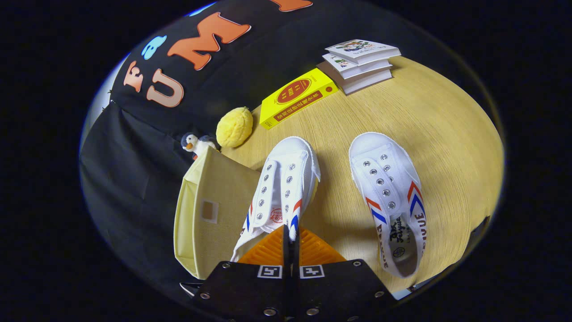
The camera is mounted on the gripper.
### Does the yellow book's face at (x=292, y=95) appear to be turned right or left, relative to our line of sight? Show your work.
Normal (right, down, forward): (-0.61, -0.43, -0.66)
Result: Left.

